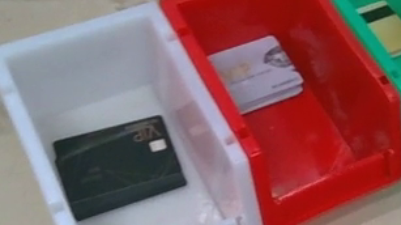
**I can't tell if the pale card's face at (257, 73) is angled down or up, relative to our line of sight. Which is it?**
Up

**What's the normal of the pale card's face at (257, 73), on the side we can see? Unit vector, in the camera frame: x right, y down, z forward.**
[0.07, -0.54, -0.84]

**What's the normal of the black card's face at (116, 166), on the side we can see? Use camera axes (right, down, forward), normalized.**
[0.06, -0.55, -0.83]

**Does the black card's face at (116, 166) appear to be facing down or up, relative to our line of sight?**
Up

